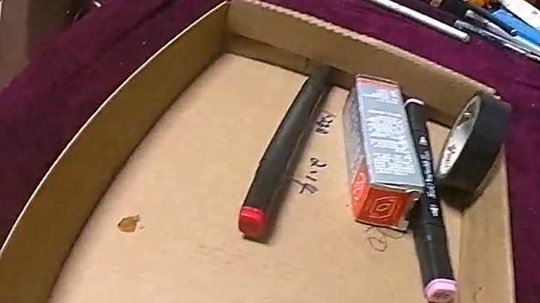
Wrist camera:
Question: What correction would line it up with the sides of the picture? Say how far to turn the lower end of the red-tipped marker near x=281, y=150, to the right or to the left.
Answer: turn it right by 25°

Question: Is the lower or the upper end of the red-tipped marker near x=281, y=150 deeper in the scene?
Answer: upper

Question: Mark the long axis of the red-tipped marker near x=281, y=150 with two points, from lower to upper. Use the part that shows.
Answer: x=245, y=237 and x=325, y=67

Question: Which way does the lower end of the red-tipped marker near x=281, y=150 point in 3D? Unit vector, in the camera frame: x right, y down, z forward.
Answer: [-0.30, 0.60, -0.74]

